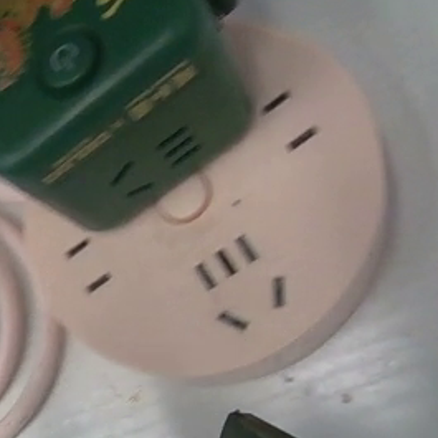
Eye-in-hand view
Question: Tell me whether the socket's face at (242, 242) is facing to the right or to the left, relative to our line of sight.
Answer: Left

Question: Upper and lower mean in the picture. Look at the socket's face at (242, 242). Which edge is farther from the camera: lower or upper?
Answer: Upper

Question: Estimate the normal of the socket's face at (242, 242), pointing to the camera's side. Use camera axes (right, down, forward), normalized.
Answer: x=-0.21, y=-0.19, z=-0.96

